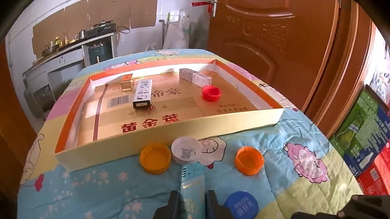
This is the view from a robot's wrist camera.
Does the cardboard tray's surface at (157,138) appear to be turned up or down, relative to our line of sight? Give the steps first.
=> Normal (right, down, forward): x=0.36, y=0.56, z=-0.75
Result: down
